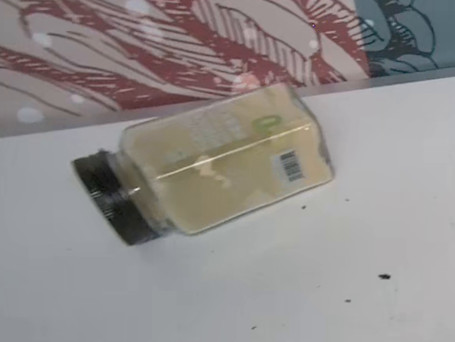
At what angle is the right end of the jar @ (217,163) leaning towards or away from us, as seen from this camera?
3° away.

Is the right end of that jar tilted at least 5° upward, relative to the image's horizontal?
Yes.

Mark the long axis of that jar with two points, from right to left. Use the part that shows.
(317,122) and (100,211)

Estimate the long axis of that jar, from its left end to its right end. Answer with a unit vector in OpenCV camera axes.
x=0.88, y=-0.46, z=0.07

